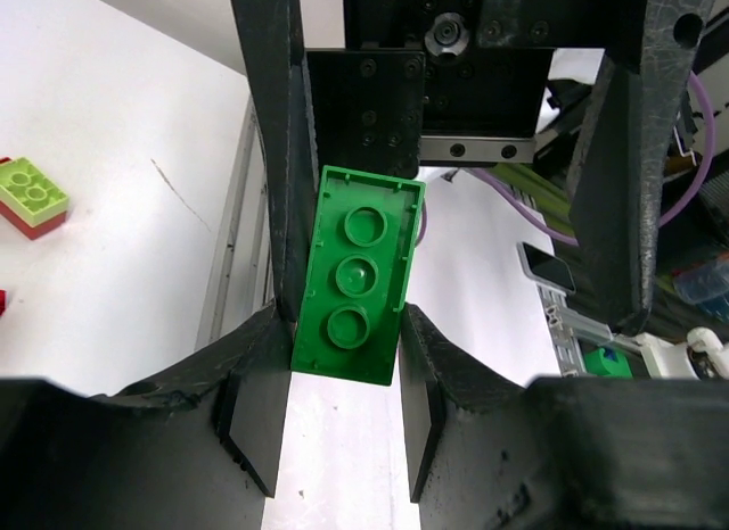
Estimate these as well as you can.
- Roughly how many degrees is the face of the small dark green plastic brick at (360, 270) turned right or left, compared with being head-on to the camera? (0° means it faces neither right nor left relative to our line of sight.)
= Right by 2 degrees
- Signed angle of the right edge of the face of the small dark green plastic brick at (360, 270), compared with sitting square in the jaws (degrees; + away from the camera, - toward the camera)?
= 3
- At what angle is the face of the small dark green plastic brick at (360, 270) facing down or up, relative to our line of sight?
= Up by 1 degree
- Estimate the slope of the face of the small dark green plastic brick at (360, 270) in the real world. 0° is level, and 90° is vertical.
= 44 degrees
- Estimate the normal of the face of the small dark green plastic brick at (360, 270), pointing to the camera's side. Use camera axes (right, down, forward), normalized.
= (0.05, -0.04, -1.00)
